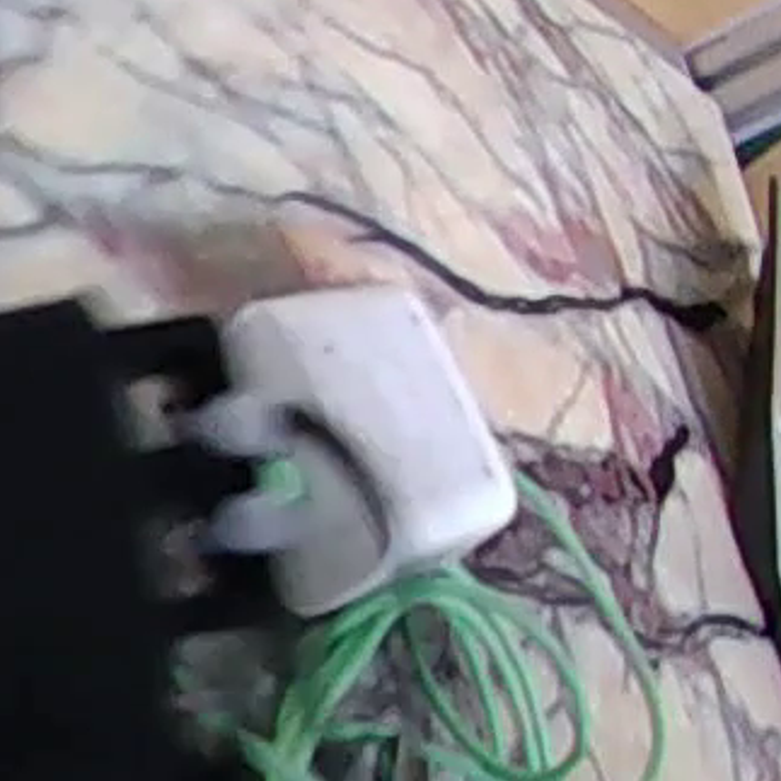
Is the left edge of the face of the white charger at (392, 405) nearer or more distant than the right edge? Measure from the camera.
Nearer
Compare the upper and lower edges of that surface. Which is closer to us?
The lower edge
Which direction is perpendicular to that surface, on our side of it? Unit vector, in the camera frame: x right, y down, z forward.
(0.67, -0.47, -0.57)
